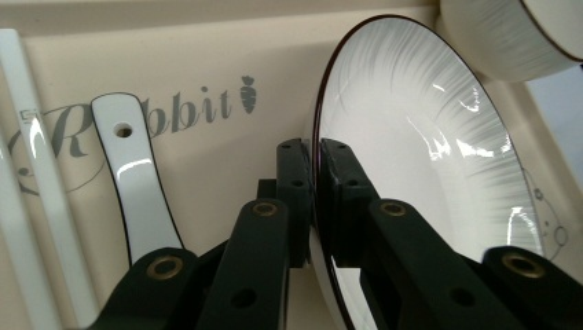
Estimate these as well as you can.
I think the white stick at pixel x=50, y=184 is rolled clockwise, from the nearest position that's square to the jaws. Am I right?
No.
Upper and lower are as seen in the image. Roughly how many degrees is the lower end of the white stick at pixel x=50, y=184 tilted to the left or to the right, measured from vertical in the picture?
16 degrees to the right.
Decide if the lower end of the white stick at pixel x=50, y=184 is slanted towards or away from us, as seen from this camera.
Towards us.
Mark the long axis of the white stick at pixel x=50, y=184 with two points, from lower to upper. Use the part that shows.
x=90, y=324 and x=4, y=29
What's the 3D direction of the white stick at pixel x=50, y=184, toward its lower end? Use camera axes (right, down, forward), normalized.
[0.33, 0.94, -0.08]
